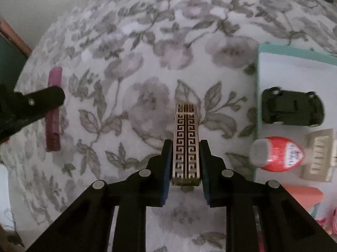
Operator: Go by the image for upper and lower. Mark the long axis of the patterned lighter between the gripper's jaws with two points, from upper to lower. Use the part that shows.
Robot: (x=185, y=102) and (x=186, y=186)
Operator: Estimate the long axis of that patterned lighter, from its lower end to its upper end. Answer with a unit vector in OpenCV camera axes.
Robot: x=0.08, y=-0.69, z=0.72
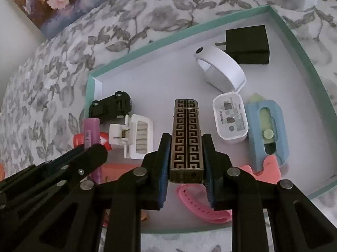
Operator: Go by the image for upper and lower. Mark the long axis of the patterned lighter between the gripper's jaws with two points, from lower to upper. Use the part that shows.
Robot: (x=188, y=184) and (x=185, y=99)
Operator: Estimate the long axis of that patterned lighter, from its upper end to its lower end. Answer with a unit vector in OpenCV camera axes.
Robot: x=-0.06, y=0.63, z=-0.78
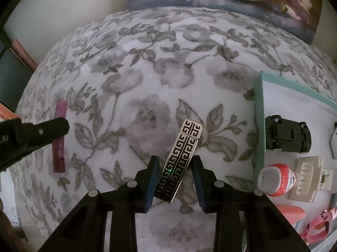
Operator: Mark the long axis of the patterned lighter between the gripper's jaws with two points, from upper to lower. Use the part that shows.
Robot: (x=194, y=121) and (x=161, y=199)
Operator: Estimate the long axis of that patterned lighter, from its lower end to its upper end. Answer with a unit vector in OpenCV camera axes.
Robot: x=0.40, y=-0.88, z=0.24
